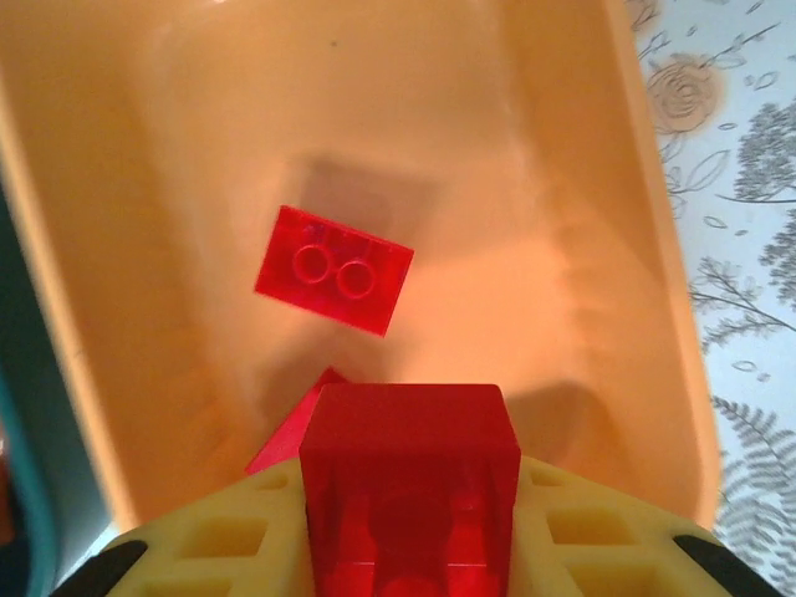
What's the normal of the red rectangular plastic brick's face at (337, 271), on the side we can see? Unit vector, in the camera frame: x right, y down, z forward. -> [-0.03, 0.13, -0.99]
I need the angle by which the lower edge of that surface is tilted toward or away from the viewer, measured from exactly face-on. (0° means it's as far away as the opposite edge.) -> 4° away.
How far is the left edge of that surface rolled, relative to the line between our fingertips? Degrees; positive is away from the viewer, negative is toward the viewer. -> 1
